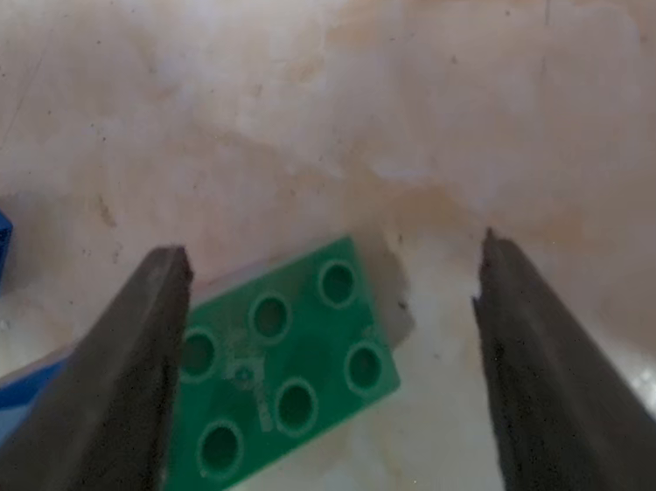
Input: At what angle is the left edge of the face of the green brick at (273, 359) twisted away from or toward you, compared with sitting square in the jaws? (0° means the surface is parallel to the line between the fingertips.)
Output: toward me by 17 degrees
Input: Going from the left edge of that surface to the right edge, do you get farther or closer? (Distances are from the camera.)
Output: farther
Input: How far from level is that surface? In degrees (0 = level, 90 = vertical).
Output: 55 degrees
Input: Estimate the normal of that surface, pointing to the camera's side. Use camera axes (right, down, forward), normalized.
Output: x=0.30, y=-0.05, z=-0.95
